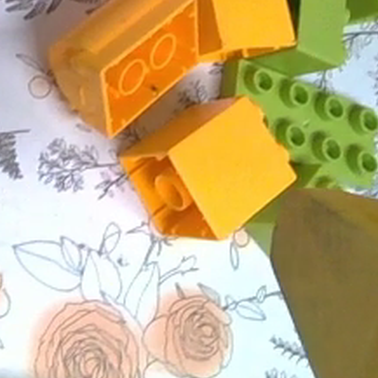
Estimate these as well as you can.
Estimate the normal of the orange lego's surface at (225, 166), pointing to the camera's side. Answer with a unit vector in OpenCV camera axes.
[0.57, -0.03, -0.82]
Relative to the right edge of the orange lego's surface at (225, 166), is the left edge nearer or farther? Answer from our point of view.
Nearer
